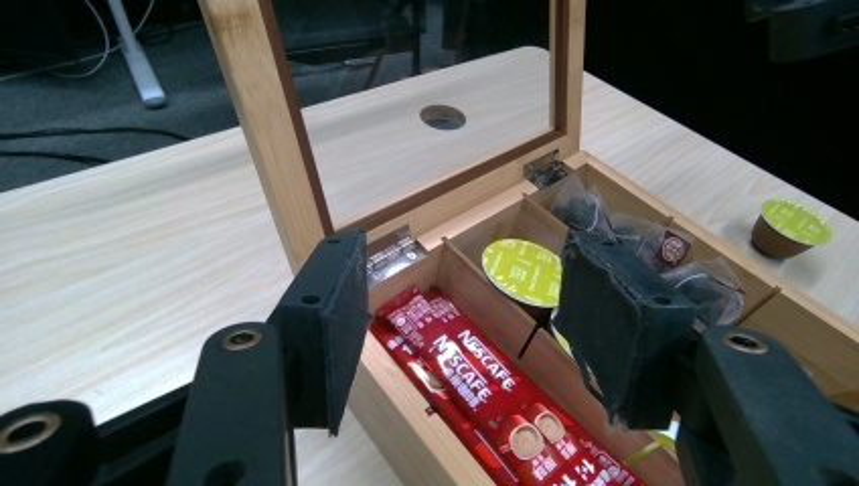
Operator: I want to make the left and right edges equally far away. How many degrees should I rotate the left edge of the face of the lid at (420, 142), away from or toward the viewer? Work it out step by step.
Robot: Normal (right, down, forward): x=0.62, y=0.18, z=-0.76
Result: turn it 37 degrees away from the viewer
